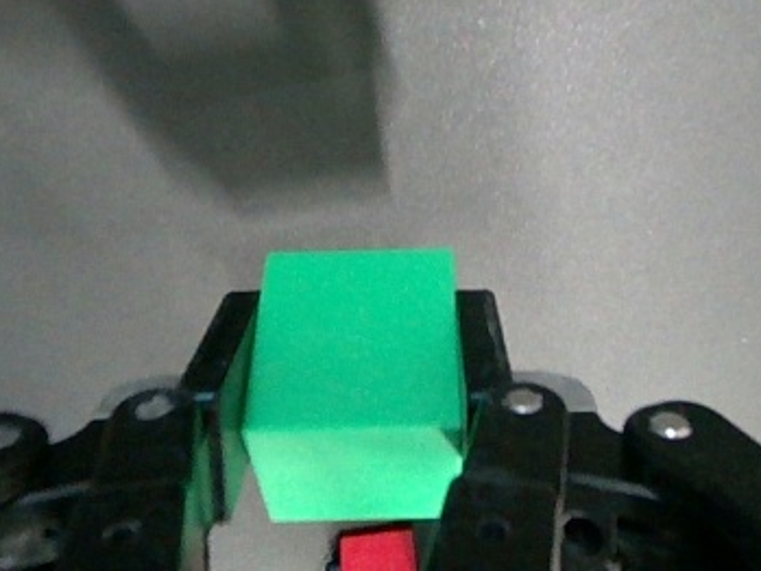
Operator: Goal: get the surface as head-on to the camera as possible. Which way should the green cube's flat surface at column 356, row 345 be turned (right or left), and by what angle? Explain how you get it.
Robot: Normal (right, down, forward): x=-0.01, y=-0.56, z=-0.83
Result: Turn it 2 degrees right.
